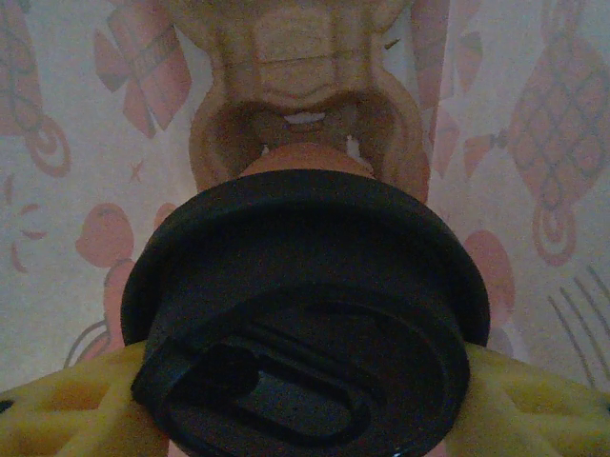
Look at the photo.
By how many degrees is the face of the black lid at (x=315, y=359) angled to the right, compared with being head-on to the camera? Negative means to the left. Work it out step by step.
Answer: Normal (right, down, forward): x=0.05, y=0.47, z=-0.88
Result: 6
